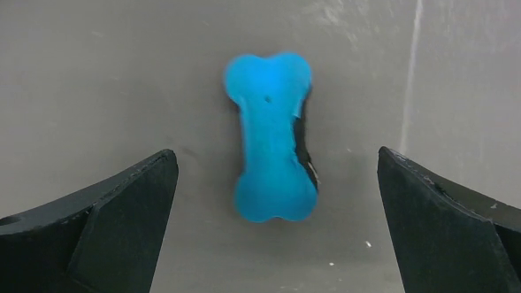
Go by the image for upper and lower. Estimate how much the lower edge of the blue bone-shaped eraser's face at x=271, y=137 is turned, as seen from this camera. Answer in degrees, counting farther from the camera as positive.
5
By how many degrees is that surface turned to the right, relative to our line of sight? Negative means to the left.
-4
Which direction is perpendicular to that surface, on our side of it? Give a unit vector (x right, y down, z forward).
x=-0.10, y=0.11, z=-0.99
